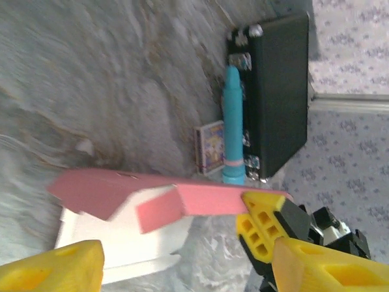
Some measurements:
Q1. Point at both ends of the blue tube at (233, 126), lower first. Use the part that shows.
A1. (235, 184) and (231, 65)

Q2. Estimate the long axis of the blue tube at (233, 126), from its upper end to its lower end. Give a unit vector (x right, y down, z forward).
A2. x=0.09, y=0.93, z=0.37

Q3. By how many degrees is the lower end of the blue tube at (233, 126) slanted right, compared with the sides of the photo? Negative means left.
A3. 2

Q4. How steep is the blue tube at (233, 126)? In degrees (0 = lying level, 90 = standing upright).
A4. 2 deg

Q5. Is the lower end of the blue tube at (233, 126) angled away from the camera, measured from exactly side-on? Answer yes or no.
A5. yes

